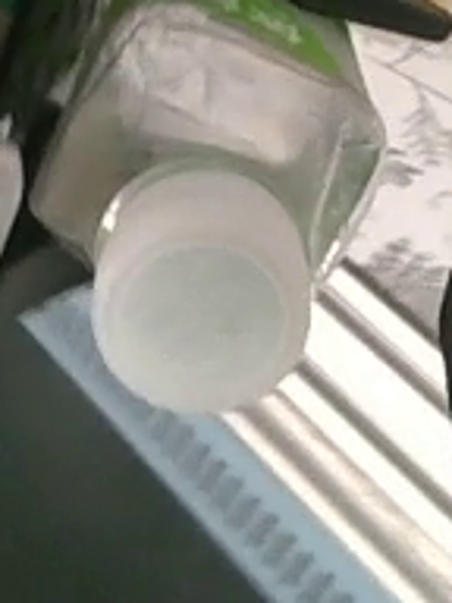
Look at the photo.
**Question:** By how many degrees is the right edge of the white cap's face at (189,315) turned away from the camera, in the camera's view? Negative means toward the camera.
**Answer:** 1

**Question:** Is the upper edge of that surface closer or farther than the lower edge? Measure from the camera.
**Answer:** closer

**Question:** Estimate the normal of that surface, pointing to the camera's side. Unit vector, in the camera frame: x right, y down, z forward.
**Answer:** [0.04, 0.40, -0.91]

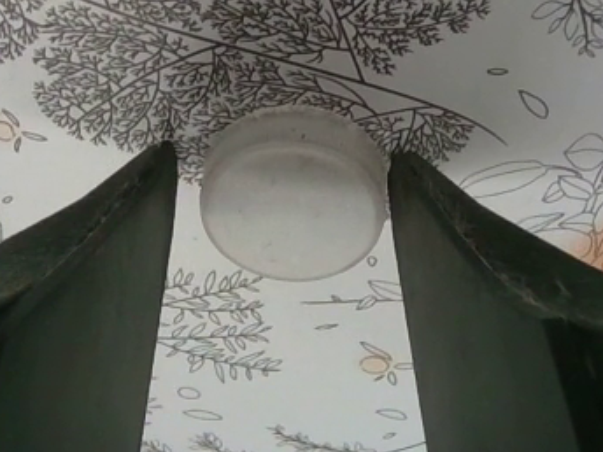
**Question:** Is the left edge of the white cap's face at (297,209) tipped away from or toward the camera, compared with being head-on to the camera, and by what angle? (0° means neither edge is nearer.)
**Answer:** away from the camera by 5°

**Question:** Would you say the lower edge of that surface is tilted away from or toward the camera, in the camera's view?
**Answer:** away from the camera

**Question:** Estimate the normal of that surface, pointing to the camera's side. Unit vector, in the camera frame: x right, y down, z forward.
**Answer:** [-0.06, 0.66, -0.75]

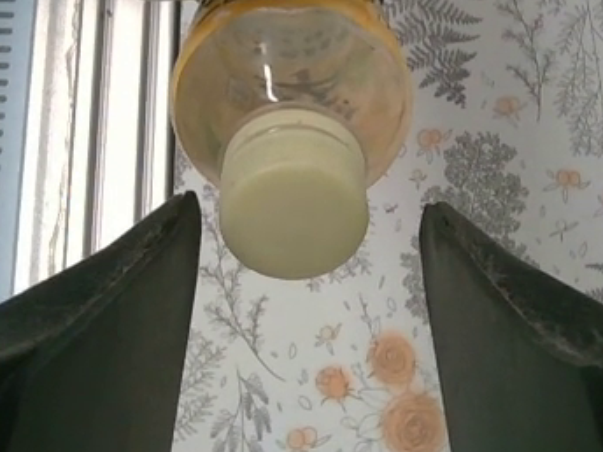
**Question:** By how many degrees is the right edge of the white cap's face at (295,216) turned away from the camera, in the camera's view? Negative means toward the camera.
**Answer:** 5

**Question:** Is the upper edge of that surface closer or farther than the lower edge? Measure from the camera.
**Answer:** closer

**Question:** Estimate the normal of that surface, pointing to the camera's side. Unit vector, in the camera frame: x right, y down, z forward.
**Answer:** [0.08, 0.54, -0.84]

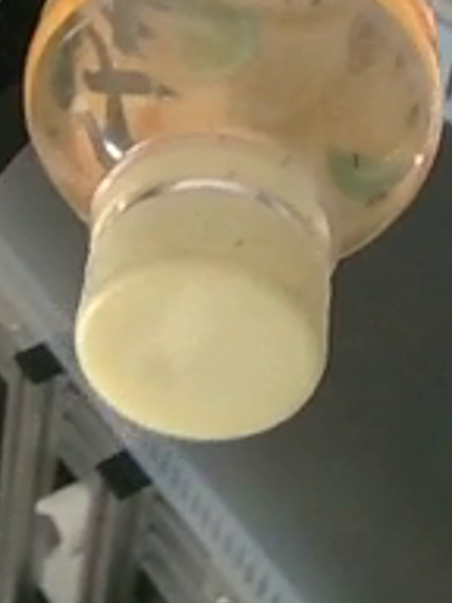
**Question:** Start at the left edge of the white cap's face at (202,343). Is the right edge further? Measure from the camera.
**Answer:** no

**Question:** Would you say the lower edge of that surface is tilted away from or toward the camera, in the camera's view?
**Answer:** away from the camera

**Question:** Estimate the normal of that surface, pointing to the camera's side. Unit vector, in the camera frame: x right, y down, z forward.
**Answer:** [-0.12, 0.59, -0.80]

